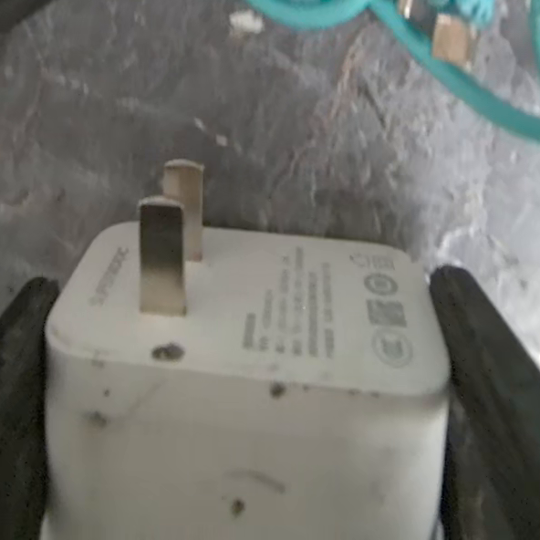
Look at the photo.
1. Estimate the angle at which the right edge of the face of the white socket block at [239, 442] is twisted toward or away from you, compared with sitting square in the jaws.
toward by 6 degrees
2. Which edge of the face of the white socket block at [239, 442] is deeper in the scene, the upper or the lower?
lower
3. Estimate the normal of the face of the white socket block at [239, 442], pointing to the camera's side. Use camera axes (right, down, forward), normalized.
x=-0.06, y=0.47, z=-0.88
